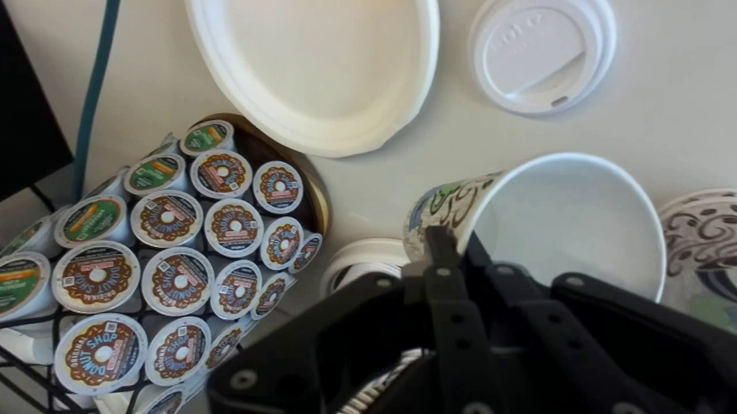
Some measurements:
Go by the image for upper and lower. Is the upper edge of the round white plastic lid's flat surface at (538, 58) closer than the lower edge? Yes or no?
yes

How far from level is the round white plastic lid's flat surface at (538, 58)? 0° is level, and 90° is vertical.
2°

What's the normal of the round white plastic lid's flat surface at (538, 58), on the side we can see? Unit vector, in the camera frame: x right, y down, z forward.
(-0.40, 0.61, -0.68)

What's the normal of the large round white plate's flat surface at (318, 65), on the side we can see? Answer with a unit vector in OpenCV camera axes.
(-0.43, 0.56, -0.71)

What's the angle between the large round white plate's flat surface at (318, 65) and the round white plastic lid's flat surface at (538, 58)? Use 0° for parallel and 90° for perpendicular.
4°

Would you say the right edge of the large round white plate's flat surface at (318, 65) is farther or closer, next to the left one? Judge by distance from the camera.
closer

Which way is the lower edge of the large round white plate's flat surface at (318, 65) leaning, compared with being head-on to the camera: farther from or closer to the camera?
farther

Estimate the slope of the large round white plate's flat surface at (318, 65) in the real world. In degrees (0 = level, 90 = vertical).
2°

